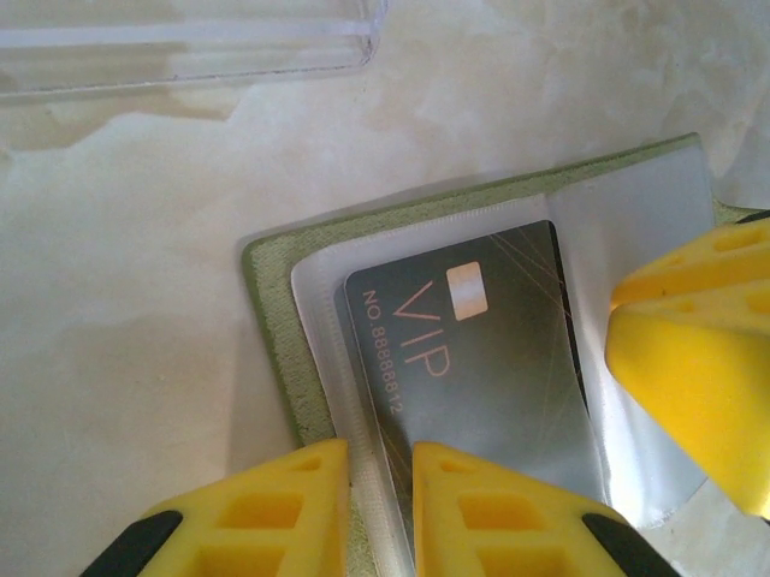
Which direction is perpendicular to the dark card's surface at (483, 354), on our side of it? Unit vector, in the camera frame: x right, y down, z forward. x=0.42, y=-0.04, z=-0.91
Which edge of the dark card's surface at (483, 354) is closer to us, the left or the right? left
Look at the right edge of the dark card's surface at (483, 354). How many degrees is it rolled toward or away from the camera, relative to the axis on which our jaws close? away by 24°
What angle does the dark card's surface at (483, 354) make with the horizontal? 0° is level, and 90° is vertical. 5°
